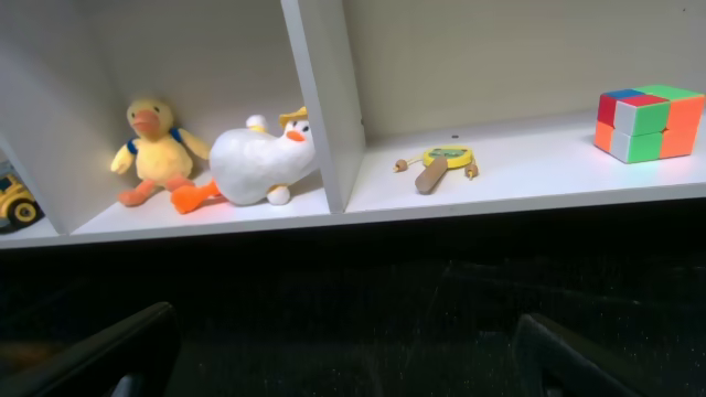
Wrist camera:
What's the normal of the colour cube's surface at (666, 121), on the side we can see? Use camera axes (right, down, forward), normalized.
x=-0.10, y=0.52, z=-0.85
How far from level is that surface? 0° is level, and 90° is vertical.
88°
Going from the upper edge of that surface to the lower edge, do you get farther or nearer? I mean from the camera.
farther
